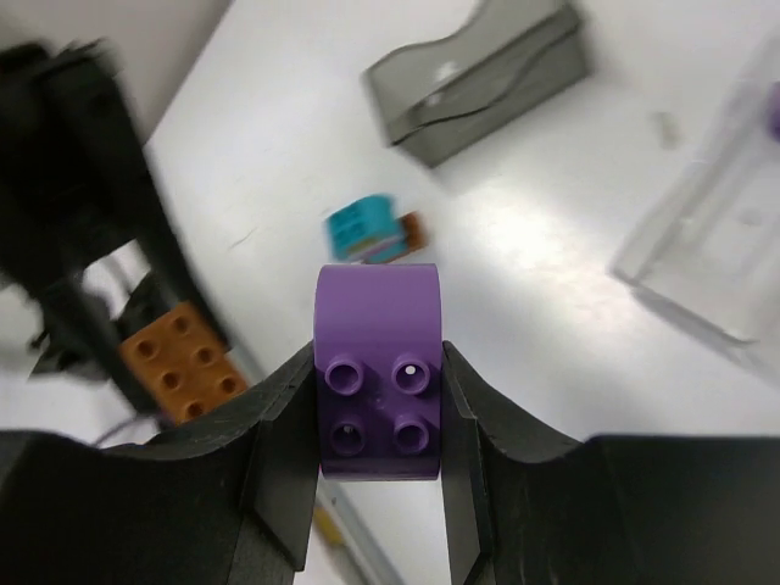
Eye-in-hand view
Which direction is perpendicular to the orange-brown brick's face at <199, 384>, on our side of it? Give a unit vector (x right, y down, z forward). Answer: x=0.42, y=-0.13, z=-0.90
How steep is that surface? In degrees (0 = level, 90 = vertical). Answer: 56°
